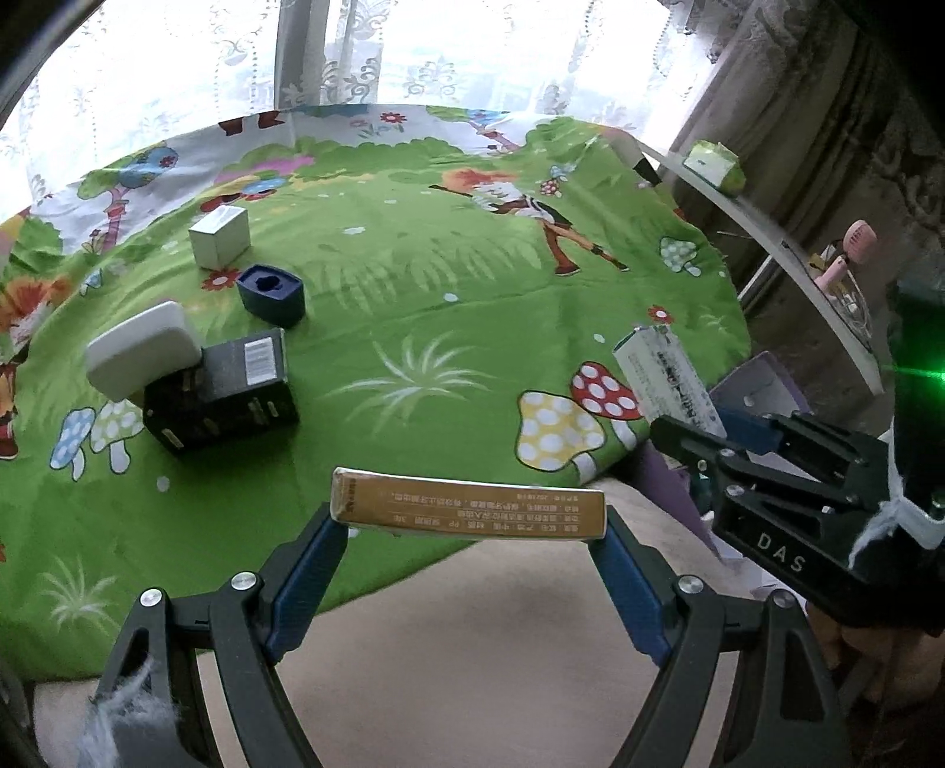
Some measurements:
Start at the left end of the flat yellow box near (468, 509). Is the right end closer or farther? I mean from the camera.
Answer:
farther
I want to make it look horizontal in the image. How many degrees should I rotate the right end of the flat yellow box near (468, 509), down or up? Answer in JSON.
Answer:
{"turn": "up", "degrees": 5}
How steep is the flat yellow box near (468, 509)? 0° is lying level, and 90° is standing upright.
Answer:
2 degrees
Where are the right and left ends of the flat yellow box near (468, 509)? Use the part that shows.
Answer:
(606, 517) and (329, 492)
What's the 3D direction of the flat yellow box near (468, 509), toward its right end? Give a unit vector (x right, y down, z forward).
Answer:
x=0.99, y=0.13, z=0.11
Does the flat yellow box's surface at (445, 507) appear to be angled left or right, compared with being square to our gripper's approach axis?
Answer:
right
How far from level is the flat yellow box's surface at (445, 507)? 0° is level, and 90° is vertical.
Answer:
13 degrees
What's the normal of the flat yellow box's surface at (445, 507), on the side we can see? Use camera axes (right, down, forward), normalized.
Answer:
x=0.16, y=-0.40, z=-0.90
